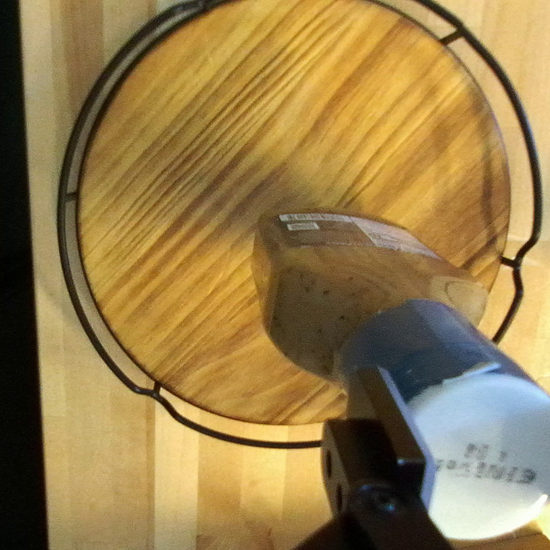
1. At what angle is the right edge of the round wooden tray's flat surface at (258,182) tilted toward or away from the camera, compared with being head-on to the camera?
2 degrees away from the camera
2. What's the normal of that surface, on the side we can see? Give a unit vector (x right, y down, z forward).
x=0.06, y=0.18, z=-0.98
